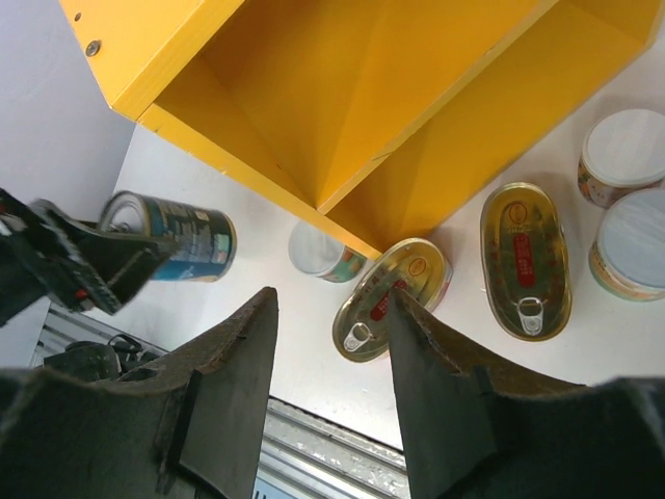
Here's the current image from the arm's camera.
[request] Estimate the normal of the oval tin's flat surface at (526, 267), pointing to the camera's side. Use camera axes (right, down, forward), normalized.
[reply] (-0.45, -0.23, -0.86)
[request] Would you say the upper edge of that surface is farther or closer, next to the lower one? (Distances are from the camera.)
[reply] Farther
